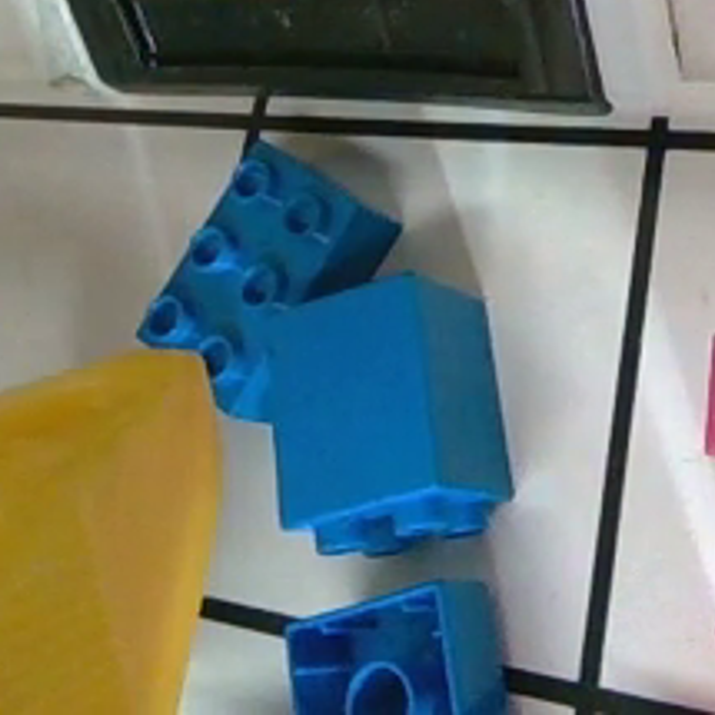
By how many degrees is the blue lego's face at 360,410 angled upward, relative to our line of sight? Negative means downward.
8
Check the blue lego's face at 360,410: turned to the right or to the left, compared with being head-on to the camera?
To the left.
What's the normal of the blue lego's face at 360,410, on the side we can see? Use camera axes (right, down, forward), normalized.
x=-0.51, y=-0.16, z=-0.85
